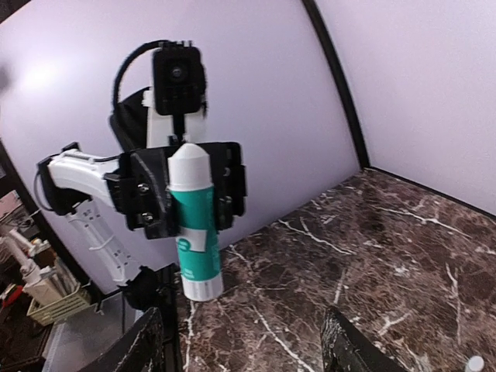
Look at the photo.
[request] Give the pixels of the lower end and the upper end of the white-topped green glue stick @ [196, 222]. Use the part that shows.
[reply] [207, 300] and [187, 143]
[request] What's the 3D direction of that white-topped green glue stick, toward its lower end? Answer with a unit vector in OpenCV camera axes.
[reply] x=0.07, y=0.98, z=0.18
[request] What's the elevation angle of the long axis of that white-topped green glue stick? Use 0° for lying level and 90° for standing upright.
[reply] 67°.
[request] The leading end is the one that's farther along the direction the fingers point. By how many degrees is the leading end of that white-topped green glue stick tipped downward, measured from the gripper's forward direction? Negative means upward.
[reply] -75
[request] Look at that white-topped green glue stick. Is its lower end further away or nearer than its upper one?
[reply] Further away.
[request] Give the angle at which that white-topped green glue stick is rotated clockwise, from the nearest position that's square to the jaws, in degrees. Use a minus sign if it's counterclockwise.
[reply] -4
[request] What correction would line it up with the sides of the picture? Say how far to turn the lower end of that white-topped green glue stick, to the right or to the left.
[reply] Turn it left by 7°.
